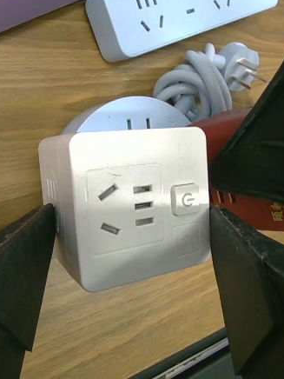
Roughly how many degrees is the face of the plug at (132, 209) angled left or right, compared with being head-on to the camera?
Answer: Right by 23°
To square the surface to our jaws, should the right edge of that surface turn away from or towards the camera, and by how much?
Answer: Turn it towards the camera by 25°
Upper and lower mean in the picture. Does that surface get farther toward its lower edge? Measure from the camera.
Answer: Yes
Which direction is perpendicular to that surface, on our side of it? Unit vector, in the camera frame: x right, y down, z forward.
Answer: [0.42, 0.08, -0.91]
